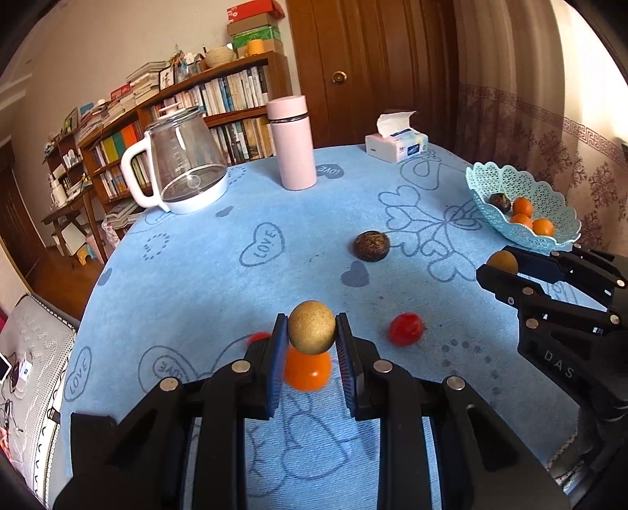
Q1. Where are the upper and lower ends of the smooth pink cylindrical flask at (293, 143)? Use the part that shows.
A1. (287, 96) and (298, 190)

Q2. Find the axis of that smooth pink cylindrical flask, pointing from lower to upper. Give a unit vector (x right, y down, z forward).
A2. [-0.07, -0.74, -0.67]

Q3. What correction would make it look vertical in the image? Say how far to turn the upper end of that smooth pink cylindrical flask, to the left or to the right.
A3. Turn it 7° to the right.

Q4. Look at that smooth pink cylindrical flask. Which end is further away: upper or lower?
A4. The lower end.

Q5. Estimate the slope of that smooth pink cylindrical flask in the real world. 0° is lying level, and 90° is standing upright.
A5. 88°.

